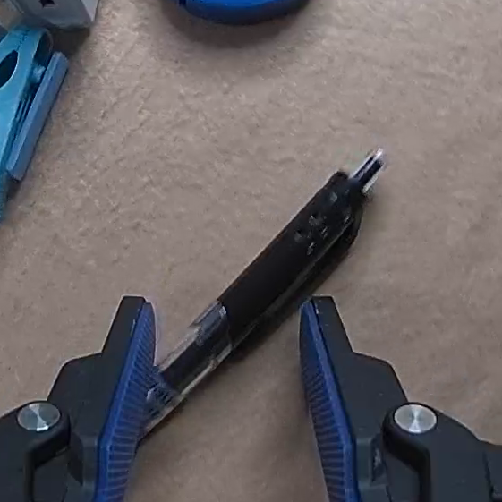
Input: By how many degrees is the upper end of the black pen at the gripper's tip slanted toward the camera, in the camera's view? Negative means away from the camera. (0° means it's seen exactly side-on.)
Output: -1
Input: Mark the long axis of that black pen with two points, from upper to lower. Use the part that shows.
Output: x=387, y=157 and x=131, y=419
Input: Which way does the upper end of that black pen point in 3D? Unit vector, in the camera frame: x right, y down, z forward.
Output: [0.70, -0.72, 0.06]
